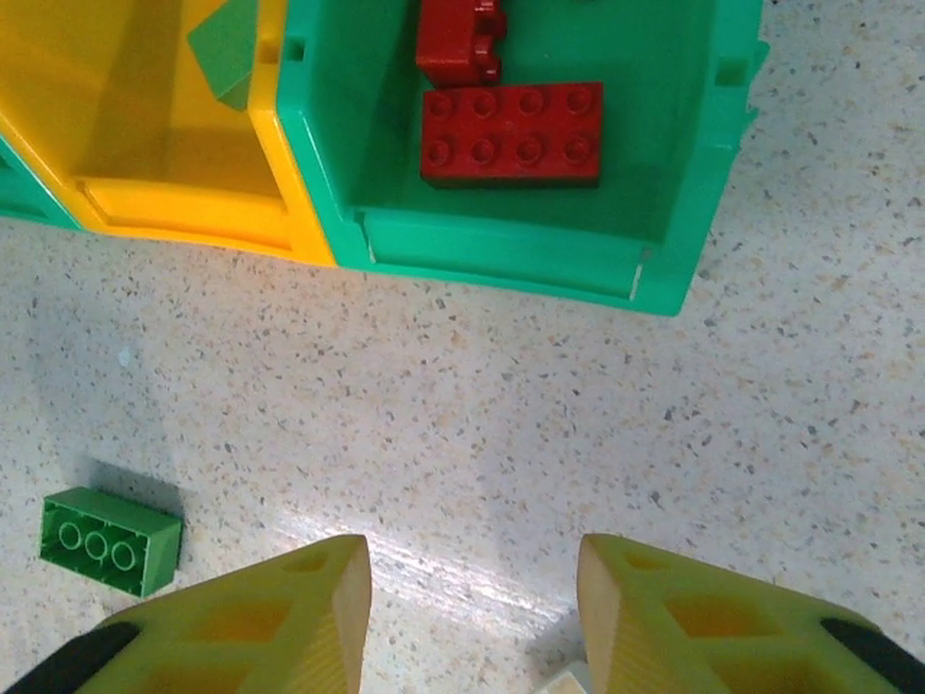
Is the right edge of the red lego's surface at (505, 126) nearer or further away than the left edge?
nearer
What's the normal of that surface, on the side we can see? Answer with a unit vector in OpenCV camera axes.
x=-0.23, y=0.06, z=-0.97
